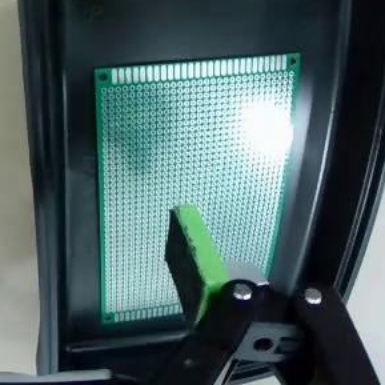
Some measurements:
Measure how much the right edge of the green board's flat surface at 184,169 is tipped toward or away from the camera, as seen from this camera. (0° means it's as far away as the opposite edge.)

19° away from the camera

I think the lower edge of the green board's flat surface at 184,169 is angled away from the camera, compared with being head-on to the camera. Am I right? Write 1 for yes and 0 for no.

1

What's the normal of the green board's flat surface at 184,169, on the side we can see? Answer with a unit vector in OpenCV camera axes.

x=0.30, y=0.50, z=-0.81

